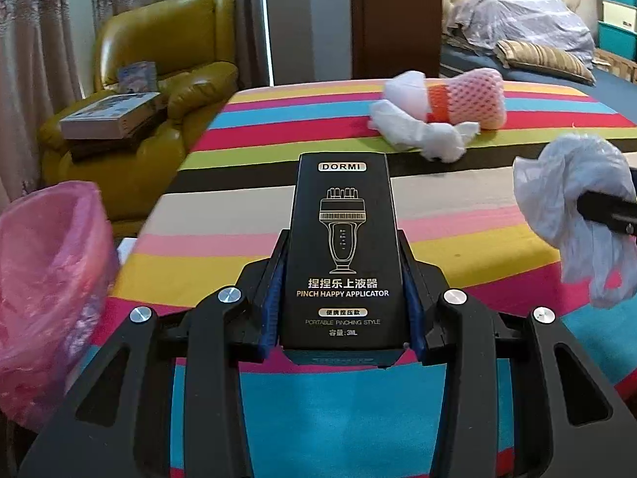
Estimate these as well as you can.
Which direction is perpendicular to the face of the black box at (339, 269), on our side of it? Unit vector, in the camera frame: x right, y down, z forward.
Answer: x=-0.06, y=-0.51, z=-0.86
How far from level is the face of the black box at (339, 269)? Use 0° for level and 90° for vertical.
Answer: 14°
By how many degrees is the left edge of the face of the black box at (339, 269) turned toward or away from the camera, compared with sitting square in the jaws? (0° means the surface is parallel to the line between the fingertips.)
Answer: 0°
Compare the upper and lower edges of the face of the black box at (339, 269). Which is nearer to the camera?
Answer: Lower
